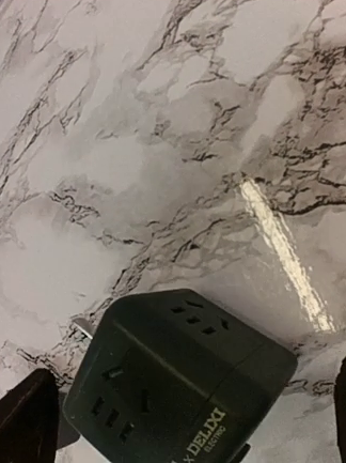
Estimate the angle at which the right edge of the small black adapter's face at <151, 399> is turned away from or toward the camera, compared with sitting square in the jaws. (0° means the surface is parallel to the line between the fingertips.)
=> toward the camera by 28 deg
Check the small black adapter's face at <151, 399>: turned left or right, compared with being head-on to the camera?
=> left
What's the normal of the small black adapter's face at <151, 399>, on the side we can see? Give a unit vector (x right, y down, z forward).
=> x=-0.51, y=-0.09, z=-0.86
